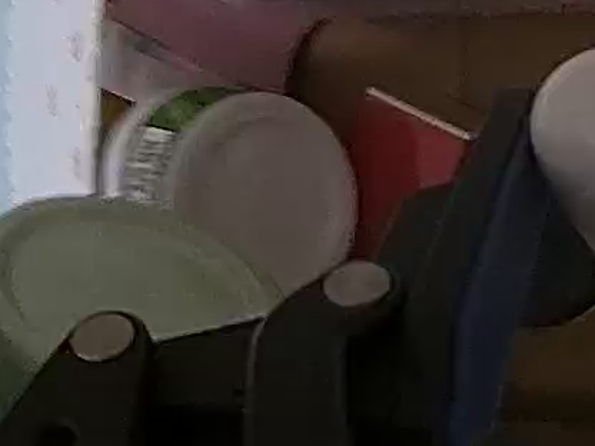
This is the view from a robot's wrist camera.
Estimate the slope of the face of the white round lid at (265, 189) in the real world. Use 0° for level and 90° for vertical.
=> 72 degrees
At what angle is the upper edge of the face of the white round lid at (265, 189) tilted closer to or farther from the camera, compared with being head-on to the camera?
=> 5 degrees closer to the camera
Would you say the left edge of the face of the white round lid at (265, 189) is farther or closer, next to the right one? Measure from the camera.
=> Closer
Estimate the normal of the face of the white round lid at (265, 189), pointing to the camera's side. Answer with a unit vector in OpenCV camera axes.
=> x=0.52, y=0.10, z=-0.85
